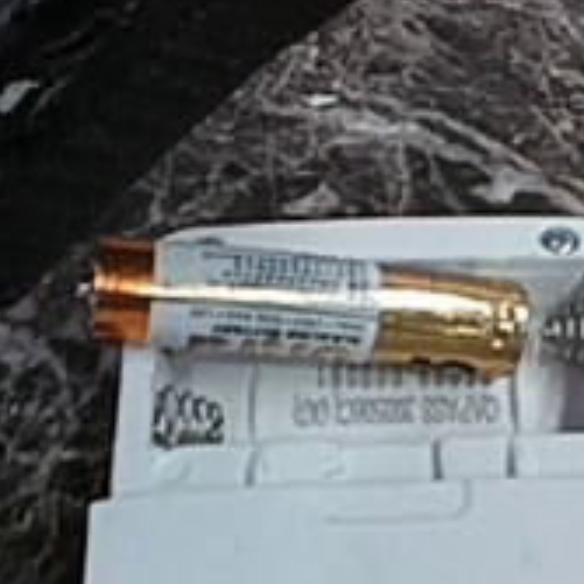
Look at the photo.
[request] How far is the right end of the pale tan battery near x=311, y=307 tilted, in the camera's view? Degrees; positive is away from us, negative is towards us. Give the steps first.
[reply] Ends: right x=530, y=329; left x=91, y=294
Axis, left to right (right, down, forward): x=0.99, y=0.09, z=0.08
Result: 5
